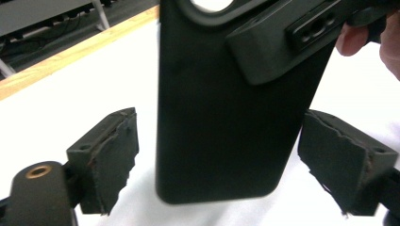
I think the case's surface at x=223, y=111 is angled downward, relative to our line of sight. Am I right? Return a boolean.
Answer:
true
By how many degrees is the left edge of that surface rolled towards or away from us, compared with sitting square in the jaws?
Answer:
8 degrees towards us
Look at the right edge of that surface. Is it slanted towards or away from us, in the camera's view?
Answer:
away from us
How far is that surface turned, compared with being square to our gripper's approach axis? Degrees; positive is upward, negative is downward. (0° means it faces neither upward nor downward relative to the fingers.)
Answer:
-13
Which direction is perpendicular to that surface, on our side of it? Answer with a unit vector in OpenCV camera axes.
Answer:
[0.13, 0.51, -0.85]
